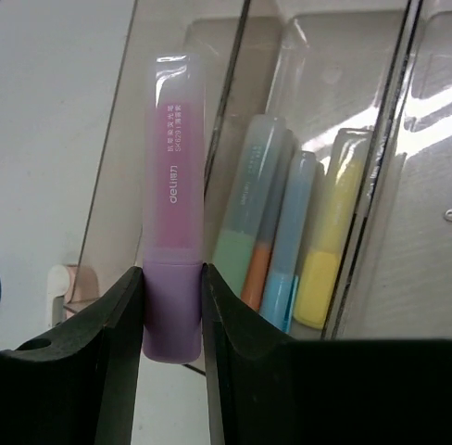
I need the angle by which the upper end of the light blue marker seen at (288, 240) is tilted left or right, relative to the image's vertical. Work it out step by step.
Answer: Ends: upper (305, 151); lower (271, 328)
Result: 11° right.
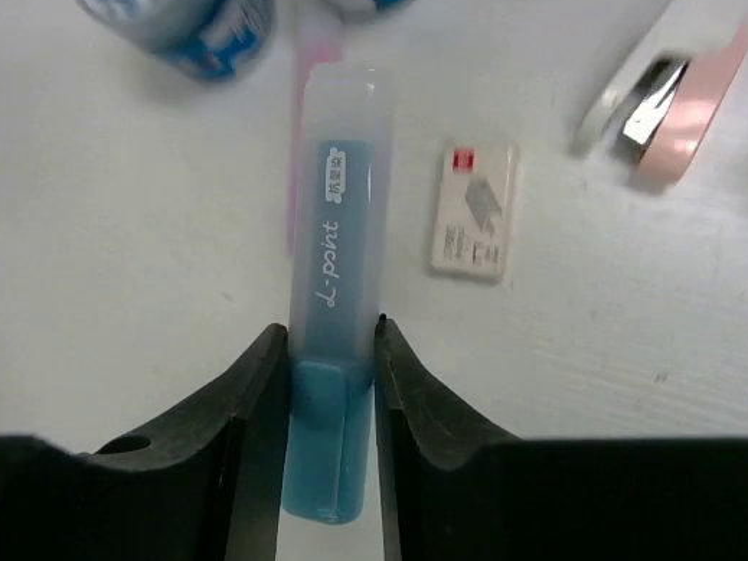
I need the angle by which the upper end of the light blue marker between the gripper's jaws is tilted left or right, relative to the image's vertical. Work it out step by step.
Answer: Ends: upper (349, 65); lower (321, 521)
Result: 4° right.
